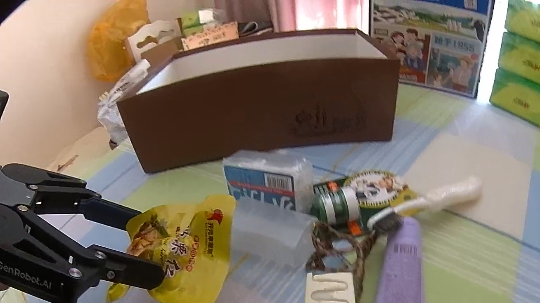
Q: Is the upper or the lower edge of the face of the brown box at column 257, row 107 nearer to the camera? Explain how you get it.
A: Normal (right, down, forward): x=-0.02, y=0.52, z=-0.85
Result: Upper.
